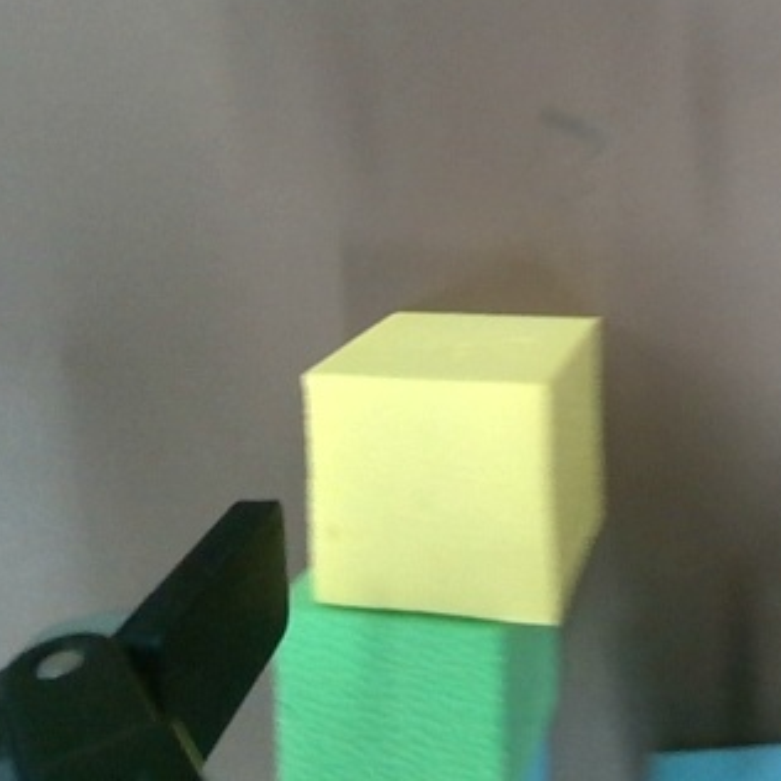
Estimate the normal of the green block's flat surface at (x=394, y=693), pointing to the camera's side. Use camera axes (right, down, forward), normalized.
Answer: x=-0.33, y=0.31, z=-0.89
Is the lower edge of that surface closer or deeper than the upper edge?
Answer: Deeper.
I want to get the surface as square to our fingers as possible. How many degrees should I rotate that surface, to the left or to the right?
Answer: Turn it 6° right.
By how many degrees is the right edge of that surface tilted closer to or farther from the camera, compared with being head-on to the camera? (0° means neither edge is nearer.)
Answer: 22° closer.
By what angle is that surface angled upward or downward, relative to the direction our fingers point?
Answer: 2° down.
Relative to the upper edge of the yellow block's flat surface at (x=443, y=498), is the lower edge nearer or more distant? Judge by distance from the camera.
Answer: More distant.
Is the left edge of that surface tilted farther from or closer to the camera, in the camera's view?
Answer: Farther.
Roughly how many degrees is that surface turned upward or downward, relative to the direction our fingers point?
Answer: 1° down.
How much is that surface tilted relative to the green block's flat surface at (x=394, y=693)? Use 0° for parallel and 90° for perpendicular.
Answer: 2°.
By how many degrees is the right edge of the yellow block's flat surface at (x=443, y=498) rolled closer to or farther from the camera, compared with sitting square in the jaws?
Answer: 8° closer.
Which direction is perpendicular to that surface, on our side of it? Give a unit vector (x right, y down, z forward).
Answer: x=-0.36, y=0.29, z=-0.89
